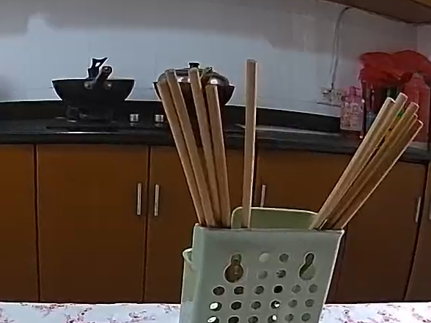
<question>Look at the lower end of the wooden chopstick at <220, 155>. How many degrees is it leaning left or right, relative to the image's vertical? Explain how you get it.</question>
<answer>Ends: lower <226, 228>; upper <211, 83>
Result: 6° right</answer>
